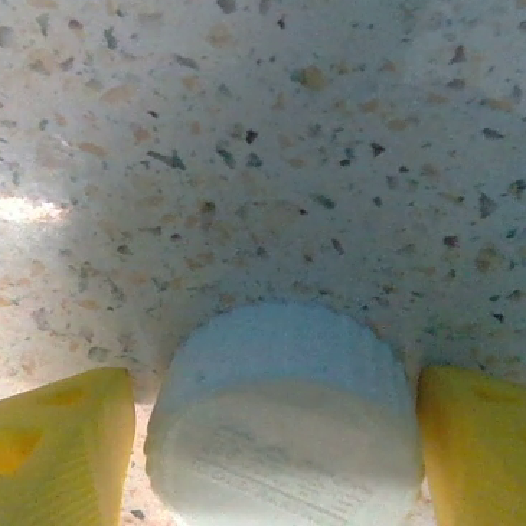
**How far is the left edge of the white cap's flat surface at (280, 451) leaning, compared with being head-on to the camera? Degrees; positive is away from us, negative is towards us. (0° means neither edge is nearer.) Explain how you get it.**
Normal (right, down, forward): [-0.07, 0.45, -0.89]
Result: 3

